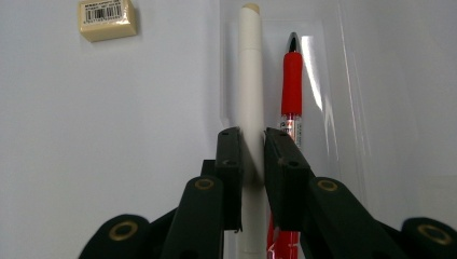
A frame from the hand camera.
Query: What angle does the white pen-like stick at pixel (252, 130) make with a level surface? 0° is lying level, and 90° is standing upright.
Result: 5°
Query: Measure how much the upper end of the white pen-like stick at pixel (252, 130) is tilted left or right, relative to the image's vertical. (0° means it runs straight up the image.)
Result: left by 1°
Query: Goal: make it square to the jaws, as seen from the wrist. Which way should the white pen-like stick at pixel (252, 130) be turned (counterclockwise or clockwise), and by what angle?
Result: turn it clockwise by 1°
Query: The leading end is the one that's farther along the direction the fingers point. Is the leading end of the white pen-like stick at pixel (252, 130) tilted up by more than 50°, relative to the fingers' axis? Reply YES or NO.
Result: YES
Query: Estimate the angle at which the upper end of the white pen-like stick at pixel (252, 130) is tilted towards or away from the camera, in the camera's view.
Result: away by 9°
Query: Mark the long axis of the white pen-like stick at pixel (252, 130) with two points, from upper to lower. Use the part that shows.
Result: (248, 3) and (255, 258)
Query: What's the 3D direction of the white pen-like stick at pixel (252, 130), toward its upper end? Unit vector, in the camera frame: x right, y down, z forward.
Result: [-0.01, -0.99, 0.13]
